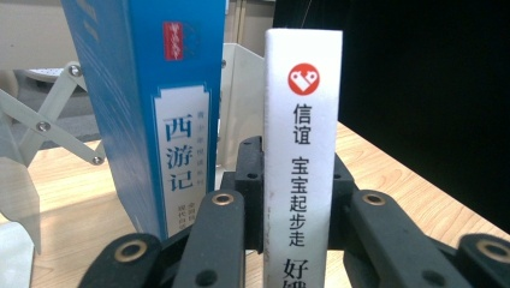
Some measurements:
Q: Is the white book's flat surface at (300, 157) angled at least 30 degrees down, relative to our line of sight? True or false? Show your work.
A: Normal (right, down, forward): [-0.03, 0.25, -0.97]
Result: False
